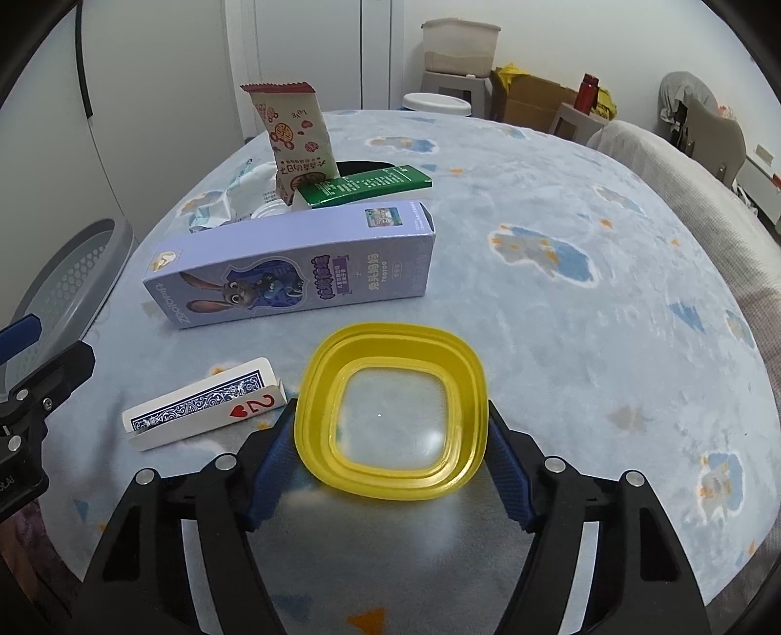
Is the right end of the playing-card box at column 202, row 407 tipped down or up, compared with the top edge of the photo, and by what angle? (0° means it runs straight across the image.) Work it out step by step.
Ends: right column 280, row 378; left column 125, row 435
Result: up by 20°
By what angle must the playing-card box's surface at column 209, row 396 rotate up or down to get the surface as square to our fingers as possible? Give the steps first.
Normal (right, down, forward): x=0.20, y=-0.34, z=-0.92
Fingers: x=0.00, y=-0.22, z=0.97
Result: turn it down by 34°
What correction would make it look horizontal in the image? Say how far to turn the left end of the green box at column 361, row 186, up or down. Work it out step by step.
Ends: left column 292, row 203; right column 431, row 174
Result: turn it up by 12°
